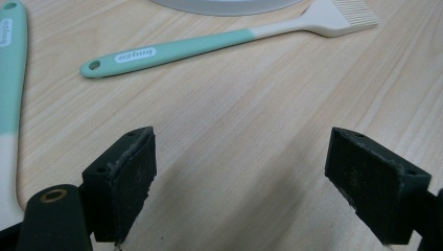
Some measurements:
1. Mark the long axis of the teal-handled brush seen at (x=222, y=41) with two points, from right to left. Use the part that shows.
(x=378, y=9) and (x=80, y=70)
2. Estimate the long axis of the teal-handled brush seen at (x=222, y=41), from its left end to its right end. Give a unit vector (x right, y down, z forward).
(0.95, -0.26, 0.17)
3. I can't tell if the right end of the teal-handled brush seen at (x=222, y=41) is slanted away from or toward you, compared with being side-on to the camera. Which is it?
away
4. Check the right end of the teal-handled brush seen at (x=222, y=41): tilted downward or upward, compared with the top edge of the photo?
up
